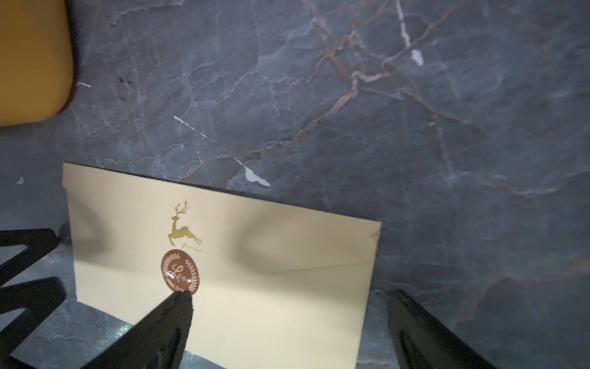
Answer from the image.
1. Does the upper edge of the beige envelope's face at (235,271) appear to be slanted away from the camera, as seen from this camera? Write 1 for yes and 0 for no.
0
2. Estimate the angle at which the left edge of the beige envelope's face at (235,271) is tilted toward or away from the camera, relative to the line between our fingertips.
away by 17°
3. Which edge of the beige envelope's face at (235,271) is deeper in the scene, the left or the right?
left
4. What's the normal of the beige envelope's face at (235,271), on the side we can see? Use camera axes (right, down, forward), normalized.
(-0.27, 0.17, -0.95)
